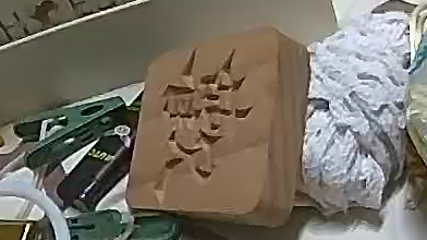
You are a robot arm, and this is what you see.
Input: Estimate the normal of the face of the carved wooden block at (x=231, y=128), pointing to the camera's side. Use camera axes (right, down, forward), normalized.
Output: x=-0.73, y=-0.30, z=-0.62
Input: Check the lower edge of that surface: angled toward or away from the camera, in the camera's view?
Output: toward
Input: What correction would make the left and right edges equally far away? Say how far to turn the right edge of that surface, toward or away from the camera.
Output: turn it 48 degrees away from the camera
